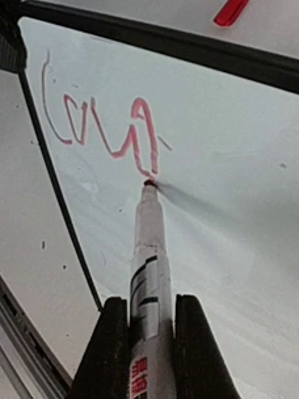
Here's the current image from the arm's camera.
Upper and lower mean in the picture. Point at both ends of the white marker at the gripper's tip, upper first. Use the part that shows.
(150, 181) and (151, 398)

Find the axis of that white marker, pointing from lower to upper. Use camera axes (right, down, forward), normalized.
[0.00, -0.52, 0.85]

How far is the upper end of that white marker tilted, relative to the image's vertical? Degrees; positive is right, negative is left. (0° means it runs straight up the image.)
0

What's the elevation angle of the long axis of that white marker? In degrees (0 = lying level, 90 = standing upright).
31°

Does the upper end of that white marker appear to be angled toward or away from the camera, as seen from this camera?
away

